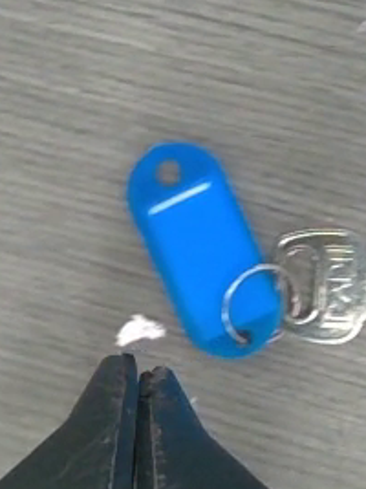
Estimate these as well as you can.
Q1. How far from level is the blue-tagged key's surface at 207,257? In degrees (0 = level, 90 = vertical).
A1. 3 degrees.

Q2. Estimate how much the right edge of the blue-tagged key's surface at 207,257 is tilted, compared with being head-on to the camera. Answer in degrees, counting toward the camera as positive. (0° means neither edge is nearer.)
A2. -3

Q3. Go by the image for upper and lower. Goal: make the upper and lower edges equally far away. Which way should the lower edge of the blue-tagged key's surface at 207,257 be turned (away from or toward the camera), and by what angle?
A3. 0 degrees.

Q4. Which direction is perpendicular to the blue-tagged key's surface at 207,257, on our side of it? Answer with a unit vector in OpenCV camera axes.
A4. (0.02, -0.02, -1.00)

